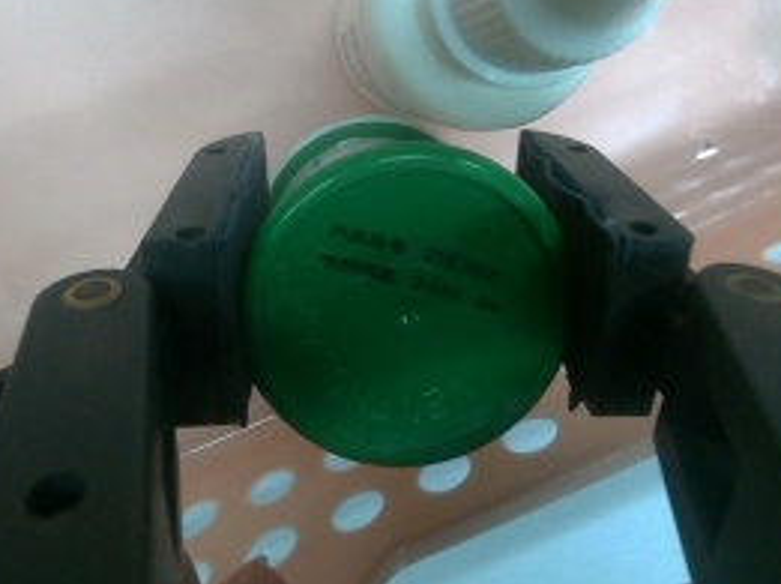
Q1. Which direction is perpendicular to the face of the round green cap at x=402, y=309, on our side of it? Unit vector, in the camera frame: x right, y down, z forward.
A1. x=0.17, y=0.24, z=-0.96

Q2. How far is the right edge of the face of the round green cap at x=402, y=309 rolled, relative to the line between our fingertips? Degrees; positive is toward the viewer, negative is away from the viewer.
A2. -7

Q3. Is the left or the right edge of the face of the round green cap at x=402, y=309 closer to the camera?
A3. the left edge

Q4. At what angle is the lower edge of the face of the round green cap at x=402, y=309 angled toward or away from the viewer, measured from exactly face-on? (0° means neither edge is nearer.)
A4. away from the viewer by 16 degrees

